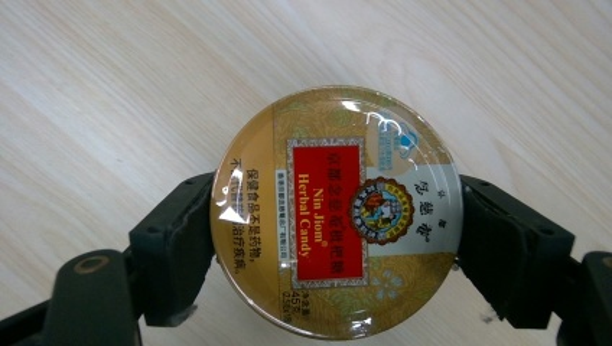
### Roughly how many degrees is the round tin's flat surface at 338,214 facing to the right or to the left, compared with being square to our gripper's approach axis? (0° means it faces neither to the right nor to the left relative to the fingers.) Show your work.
Normal (right, down, forward): x=0.08, y=0.04, z=-1.00
Fingers: x=-0.01, y=-0.31, z=0.95
Result: 4 degrees to the right.

